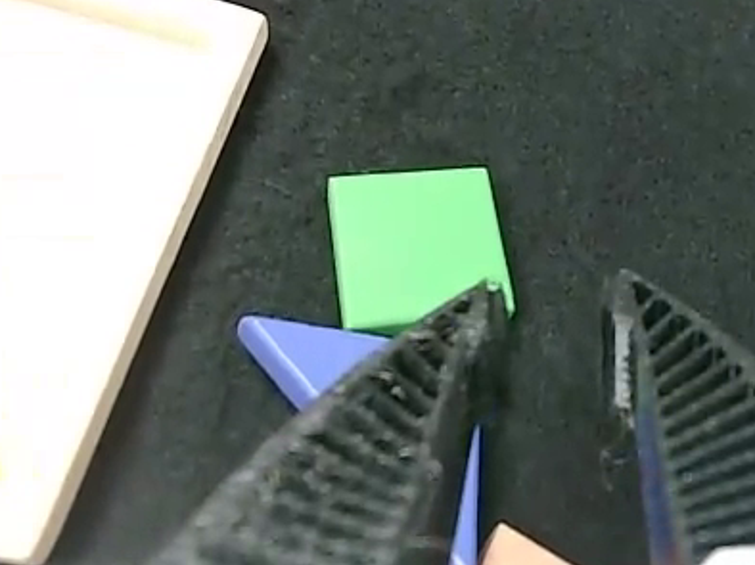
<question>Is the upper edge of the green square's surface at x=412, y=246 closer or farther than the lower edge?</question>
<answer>farther</answer>
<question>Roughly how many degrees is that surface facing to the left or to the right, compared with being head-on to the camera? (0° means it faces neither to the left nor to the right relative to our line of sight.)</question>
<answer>5° to the right</answer>
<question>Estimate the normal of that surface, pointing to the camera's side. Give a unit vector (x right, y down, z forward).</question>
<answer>x=0.05, y=-0.39, z=-0.92</answer>
